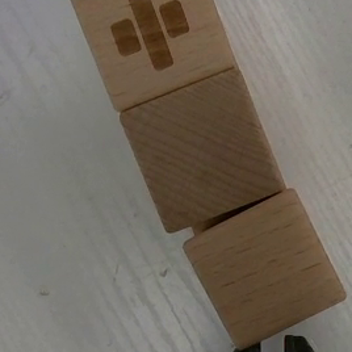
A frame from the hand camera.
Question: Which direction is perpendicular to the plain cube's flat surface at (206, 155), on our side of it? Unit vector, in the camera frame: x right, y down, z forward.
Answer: (-0.18, -0.02, -0.98)

